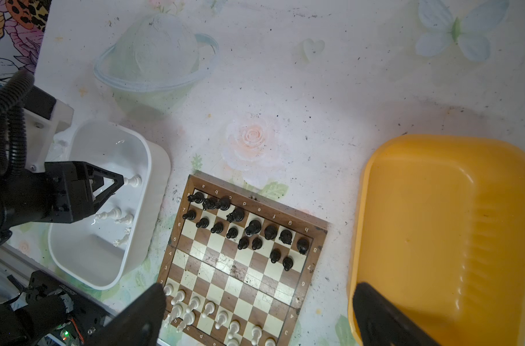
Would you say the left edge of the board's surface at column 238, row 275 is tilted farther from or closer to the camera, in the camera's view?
Farther
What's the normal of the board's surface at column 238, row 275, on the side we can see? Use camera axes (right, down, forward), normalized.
[-0.20, -0.06, -0.98]
